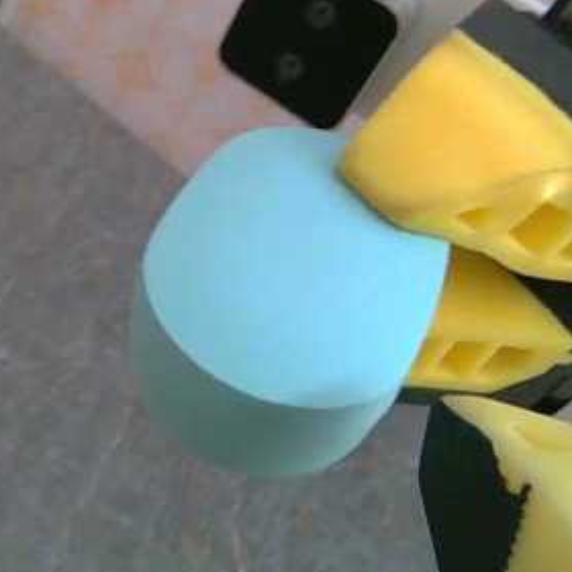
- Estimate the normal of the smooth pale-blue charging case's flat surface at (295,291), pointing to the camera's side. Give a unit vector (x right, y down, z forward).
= (0.28, -0.60, -0.75)
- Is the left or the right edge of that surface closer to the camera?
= the left edge
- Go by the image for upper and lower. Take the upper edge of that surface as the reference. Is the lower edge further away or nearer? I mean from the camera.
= nearer
